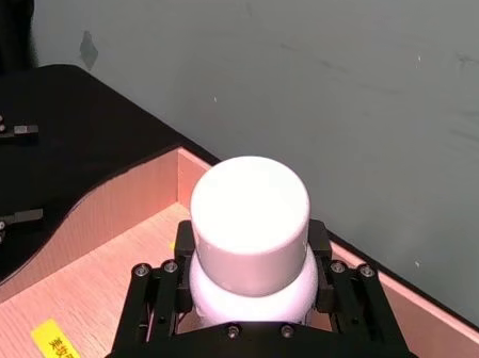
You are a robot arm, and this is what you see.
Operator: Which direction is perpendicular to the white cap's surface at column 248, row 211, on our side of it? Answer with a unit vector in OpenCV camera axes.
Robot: x=-0.07, y=-0.69, z=-0.72
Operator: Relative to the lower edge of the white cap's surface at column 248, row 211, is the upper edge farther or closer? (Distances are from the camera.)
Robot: Farther.
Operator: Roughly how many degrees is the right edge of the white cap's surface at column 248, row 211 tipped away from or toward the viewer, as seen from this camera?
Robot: 5° toward.
